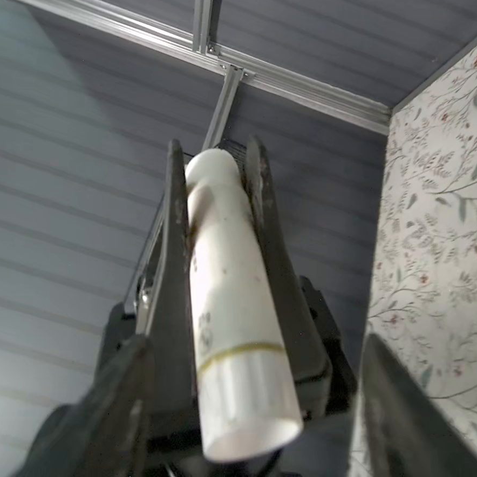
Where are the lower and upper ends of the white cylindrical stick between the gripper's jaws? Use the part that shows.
(254, 456) and (211, 149)

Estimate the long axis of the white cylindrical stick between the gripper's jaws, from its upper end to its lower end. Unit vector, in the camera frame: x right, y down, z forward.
(0.16, 0.80, -0.58)

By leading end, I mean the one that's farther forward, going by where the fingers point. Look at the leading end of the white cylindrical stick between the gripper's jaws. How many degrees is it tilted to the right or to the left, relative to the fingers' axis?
left by 11°

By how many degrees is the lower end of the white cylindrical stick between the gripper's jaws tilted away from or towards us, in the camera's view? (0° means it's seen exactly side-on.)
towards by 33°

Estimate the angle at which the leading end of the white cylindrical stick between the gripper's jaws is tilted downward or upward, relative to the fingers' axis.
up by 14°

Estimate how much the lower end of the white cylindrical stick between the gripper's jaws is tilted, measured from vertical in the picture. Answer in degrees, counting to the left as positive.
-8

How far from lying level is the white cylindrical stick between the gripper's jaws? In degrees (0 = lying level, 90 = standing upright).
19°

